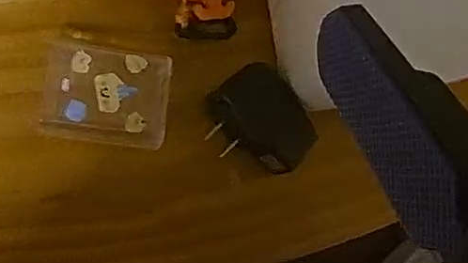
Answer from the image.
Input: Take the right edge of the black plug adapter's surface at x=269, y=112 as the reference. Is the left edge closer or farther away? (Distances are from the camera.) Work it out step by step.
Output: Normal (right, down, forward): (0.40, -0.06, -0.91)
Result: Closer.
